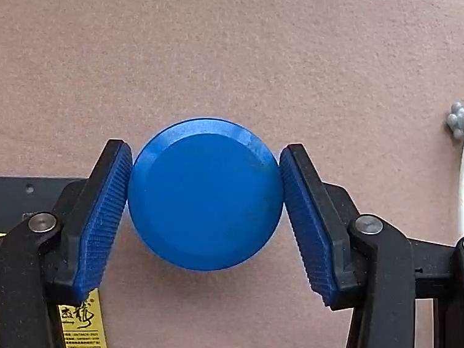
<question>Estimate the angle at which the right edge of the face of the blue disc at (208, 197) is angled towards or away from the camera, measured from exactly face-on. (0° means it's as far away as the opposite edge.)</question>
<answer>away by 6°</answer>
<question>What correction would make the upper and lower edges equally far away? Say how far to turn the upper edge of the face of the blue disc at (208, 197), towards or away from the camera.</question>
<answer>turn it away from the camera by 6°</answer>
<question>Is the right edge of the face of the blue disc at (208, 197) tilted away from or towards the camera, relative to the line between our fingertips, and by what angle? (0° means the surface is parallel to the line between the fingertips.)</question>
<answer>away by 4°</answer>
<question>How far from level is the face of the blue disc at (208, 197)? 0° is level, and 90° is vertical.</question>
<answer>13°</answer>
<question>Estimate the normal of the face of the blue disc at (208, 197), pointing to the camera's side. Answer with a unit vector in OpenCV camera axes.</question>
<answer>[0.16, 0.05, -0.99]</answer>
